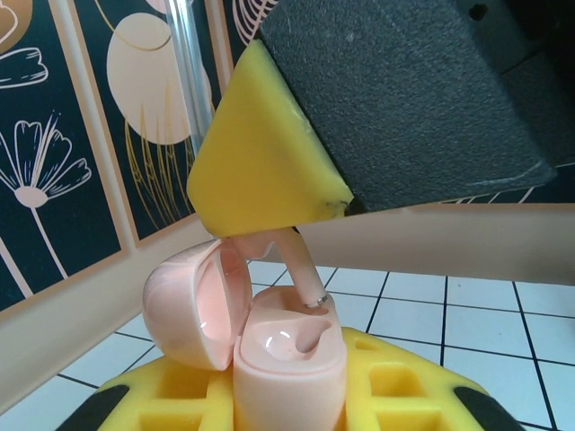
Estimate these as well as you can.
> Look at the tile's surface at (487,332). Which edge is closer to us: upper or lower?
The lower edge
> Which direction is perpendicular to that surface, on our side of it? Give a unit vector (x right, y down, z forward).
(-0.13, -0.95, -0.30)
